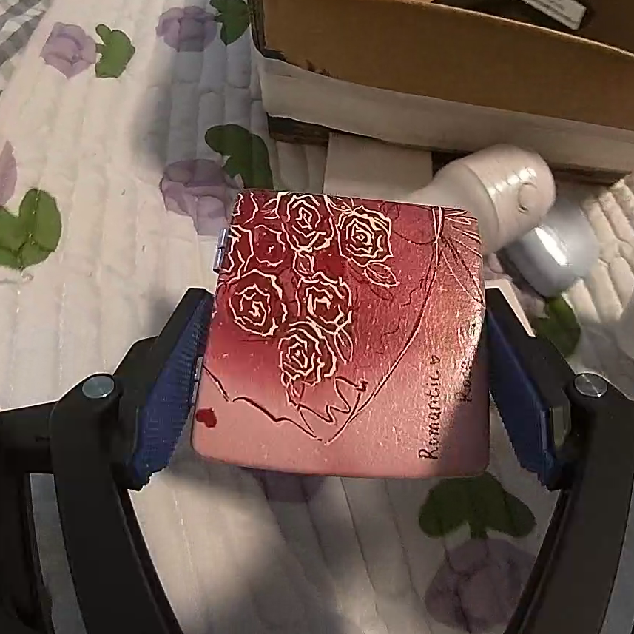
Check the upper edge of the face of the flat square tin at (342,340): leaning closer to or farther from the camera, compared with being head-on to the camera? farther from the camera
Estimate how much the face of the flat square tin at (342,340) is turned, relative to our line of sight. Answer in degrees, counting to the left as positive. -5
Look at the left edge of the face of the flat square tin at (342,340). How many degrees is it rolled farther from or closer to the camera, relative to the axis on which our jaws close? closer to the camera by 4 degrees
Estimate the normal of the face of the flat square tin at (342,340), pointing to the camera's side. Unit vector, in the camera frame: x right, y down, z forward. [0.03, -0.28, -0.96]
